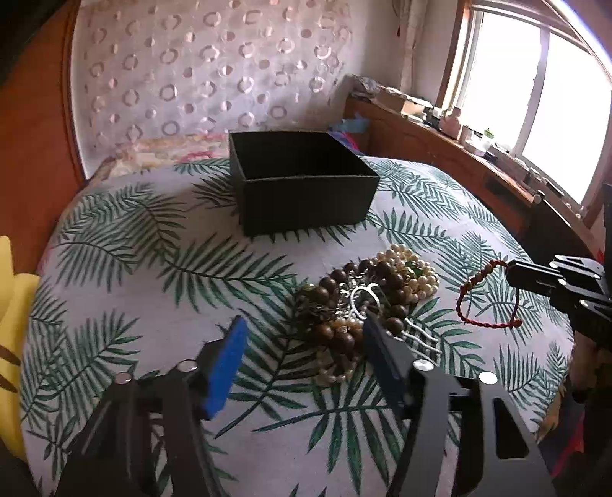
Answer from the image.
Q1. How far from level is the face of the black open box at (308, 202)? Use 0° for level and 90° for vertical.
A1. 90°

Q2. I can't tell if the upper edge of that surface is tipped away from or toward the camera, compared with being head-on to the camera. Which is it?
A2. toward

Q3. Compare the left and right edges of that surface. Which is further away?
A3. right

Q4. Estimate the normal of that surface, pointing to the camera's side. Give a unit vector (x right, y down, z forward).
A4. x=0.35, y=0.70, z=-0.63

